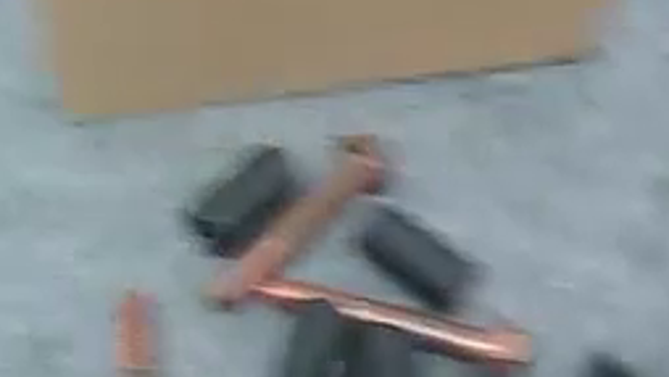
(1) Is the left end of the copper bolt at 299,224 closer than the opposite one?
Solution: Yes
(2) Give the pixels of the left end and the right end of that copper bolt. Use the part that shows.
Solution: 214,304 and 383,146
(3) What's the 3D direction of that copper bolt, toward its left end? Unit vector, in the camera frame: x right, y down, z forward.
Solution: (-0.62, 0.59, -0.52)
